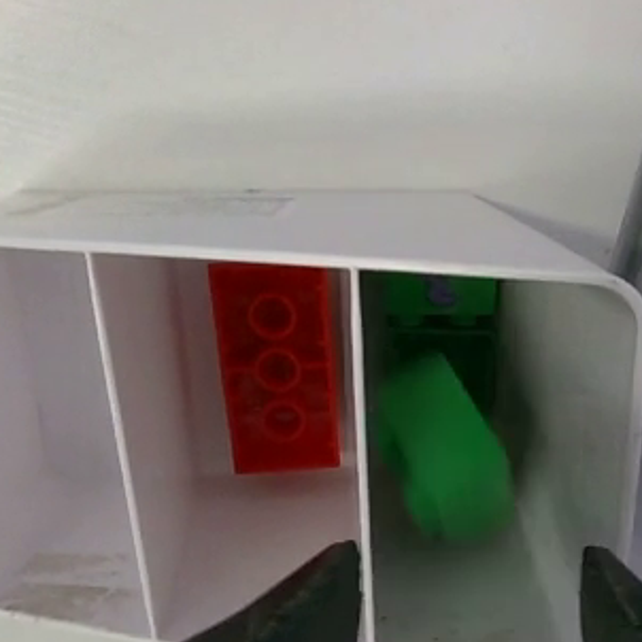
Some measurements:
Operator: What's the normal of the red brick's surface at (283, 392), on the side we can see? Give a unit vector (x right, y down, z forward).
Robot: x=-0.06, y=0.20, z=-0.98
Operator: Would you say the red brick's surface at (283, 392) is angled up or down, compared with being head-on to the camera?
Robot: Down
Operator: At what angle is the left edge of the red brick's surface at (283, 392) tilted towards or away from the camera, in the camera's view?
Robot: Away from the camera by 6 deg
